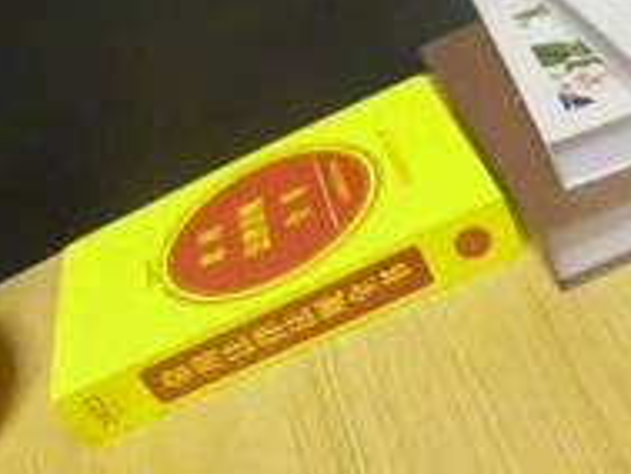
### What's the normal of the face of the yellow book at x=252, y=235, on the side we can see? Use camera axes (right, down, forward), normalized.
(-0.43, -0.75, -0.51)

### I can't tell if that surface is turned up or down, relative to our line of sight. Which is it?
up

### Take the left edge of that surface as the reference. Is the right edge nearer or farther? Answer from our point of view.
nearer

